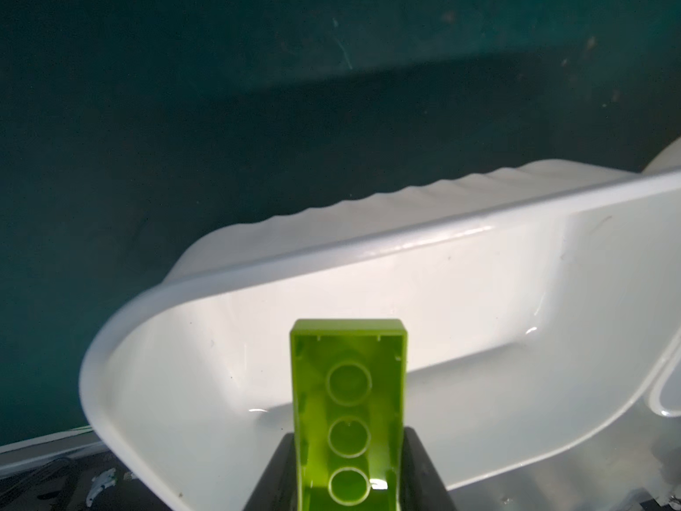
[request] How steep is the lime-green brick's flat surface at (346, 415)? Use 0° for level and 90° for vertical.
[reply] 30°
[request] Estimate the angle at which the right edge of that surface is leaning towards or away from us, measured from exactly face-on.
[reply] Towards by 1°
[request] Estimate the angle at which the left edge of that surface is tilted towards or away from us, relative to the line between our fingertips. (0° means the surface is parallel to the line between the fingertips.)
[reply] Away by 2°
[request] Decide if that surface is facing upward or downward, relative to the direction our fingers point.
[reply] Up
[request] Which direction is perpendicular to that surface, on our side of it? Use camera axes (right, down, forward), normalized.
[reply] (-0.04, 0.05, -1.00)
